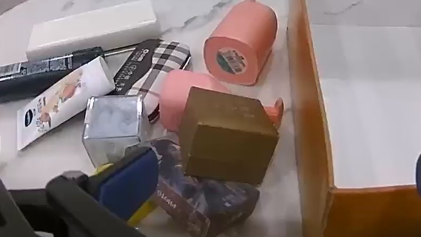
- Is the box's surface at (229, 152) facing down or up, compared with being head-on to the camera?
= Down
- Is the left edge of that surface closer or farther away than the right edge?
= Closer
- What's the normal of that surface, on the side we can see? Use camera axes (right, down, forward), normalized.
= (0.10, 0.48, -0.87)
